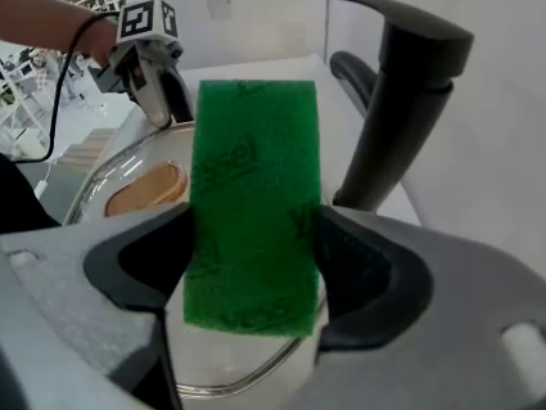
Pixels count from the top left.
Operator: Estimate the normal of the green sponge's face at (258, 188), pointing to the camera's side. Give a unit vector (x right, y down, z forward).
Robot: [0.05, 0.19, -0.98]
